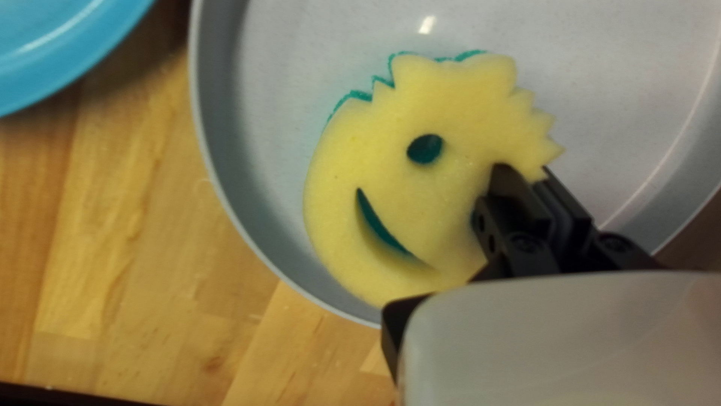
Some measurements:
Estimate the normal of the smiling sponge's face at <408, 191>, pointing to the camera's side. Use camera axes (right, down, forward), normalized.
(0.07, 0.41, -0.91)

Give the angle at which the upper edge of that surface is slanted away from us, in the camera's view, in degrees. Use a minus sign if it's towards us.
-23

